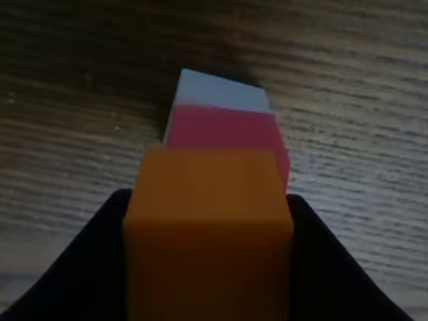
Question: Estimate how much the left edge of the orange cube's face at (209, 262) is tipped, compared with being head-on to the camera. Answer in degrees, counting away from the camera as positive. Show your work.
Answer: Normal (right, down, forward): x=0.03, y=0.40, z=-0.92
Result: -1

